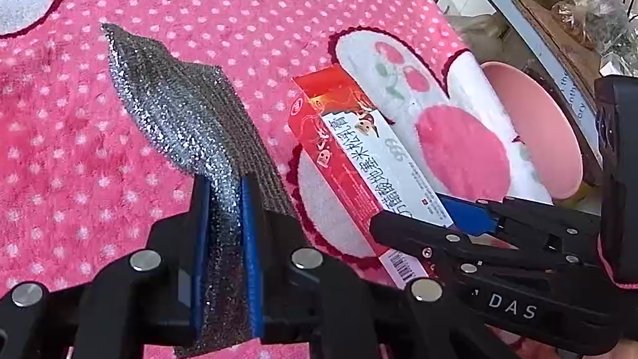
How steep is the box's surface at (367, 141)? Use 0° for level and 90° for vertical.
7 degrees
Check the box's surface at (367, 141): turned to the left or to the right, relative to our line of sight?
right
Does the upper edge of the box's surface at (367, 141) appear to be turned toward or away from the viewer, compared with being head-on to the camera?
away
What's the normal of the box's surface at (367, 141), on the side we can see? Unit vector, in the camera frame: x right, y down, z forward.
[0.27, -0.48, -0.83]
